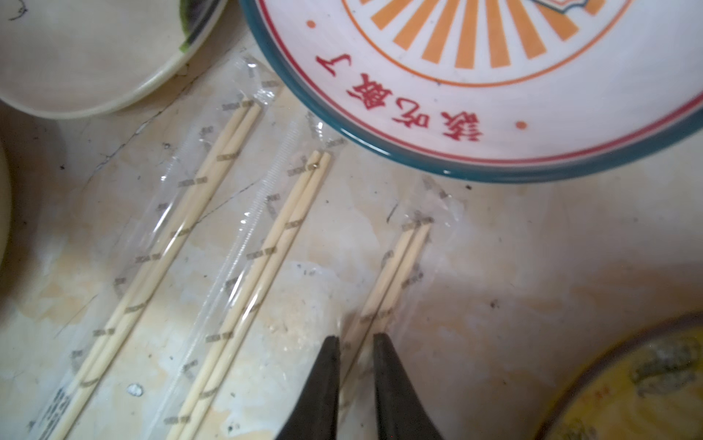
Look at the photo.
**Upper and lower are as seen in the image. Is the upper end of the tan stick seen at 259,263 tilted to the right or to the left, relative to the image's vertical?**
right

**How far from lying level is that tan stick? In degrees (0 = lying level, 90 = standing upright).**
0 degrees

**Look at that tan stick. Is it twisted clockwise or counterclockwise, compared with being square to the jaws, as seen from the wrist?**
CW

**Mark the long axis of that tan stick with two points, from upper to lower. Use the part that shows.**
317,151 and 180,420

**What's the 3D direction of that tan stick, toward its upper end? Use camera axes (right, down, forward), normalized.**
[0.48, -0.88, 0.01]

